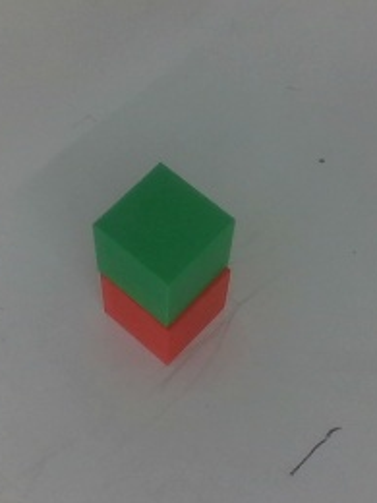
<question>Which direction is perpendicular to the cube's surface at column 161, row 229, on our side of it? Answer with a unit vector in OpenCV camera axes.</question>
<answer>(0.06, -0.43, -0.90)</answer>
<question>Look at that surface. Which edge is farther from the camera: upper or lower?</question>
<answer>upper</answer>
